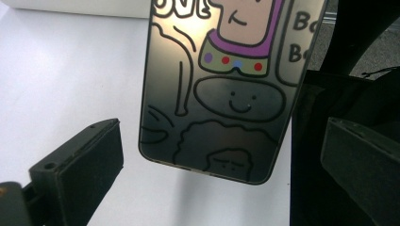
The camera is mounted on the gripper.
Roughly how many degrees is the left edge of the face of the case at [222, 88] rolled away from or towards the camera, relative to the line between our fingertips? 7° away from the camera.
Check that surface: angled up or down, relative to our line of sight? Down.
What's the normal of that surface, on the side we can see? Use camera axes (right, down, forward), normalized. [-0.13, 0.29, -0.95]
